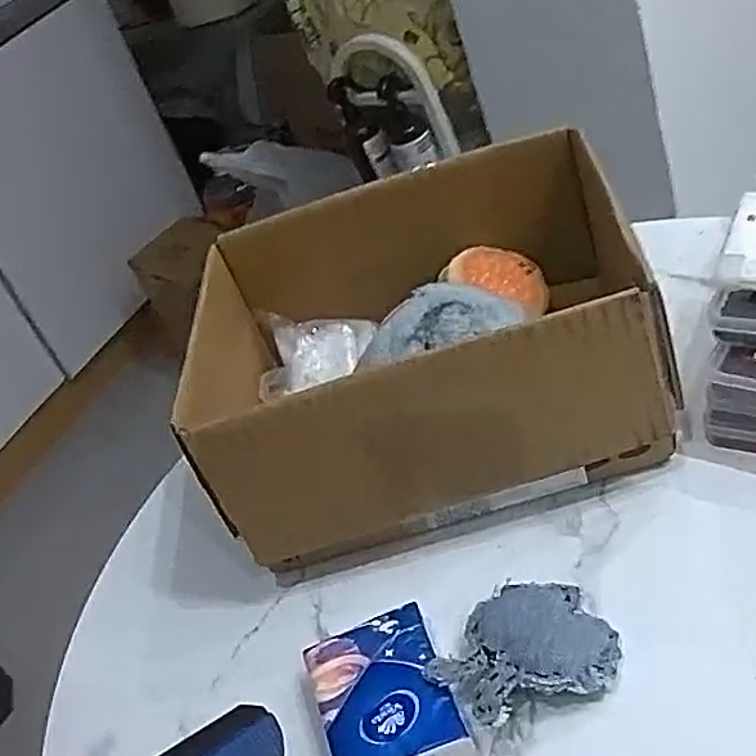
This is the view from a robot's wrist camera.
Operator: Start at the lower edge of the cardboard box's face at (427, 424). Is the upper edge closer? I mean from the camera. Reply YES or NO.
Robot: YES
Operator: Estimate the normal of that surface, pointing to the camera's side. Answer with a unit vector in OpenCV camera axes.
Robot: x=0.01, y=0.54, z=-0.84
